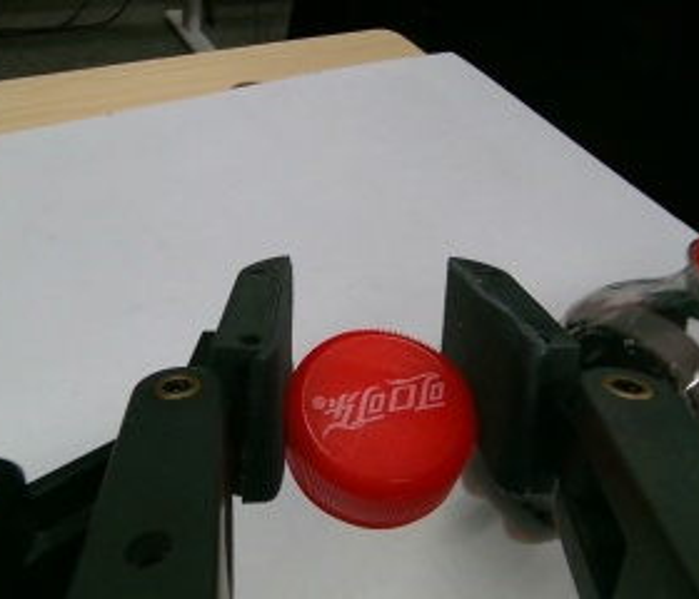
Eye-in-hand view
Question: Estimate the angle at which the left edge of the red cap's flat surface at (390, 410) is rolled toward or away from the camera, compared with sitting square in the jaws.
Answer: 3° toward the camera

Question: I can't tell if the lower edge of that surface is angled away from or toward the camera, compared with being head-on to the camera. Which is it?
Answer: toward the camera

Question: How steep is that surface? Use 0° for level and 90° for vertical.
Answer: 10°

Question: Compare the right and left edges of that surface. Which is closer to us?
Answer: the left edge

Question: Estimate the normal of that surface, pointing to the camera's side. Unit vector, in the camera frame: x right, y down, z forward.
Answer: x=0.09, y=-0.61, z=-0.79

